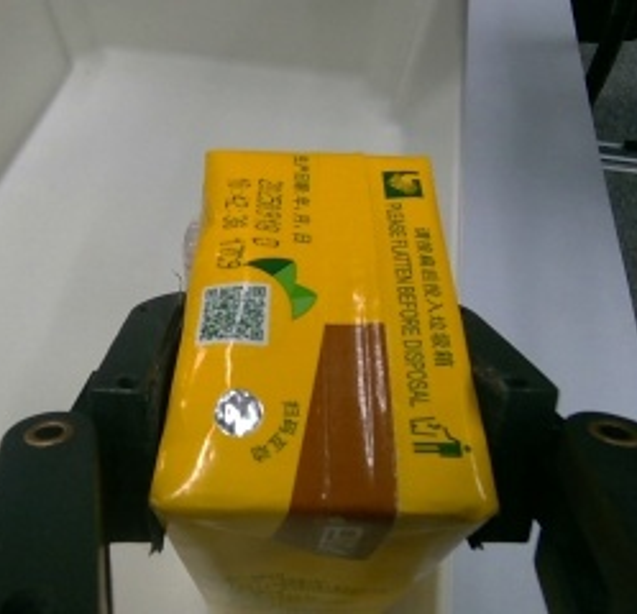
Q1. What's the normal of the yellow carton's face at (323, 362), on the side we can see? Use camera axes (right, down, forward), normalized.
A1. [0.10, -0.54, -0.84]

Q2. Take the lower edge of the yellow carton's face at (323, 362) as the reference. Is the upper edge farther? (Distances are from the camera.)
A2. yes

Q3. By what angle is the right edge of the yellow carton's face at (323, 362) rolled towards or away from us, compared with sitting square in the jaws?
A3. 1° towards us

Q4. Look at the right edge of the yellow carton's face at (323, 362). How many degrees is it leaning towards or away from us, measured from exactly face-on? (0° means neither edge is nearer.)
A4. 7° away from us

